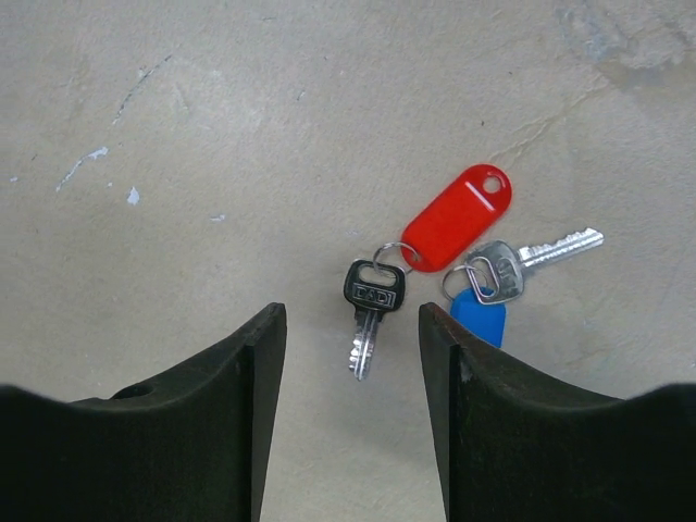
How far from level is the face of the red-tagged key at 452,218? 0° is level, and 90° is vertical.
5°
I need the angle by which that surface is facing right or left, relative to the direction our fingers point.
left by 7°
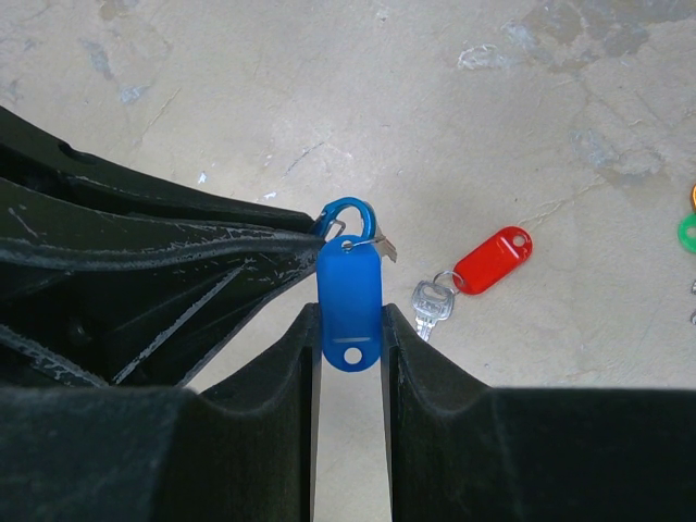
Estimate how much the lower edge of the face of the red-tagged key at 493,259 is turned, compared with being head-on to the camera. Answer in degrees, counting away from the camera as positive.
-1
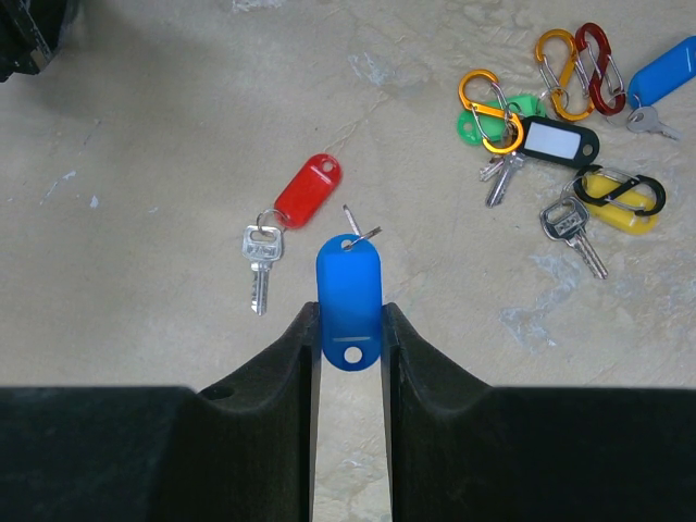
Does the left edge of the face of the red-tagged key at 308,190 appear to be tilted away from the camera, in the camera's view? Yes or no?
yes
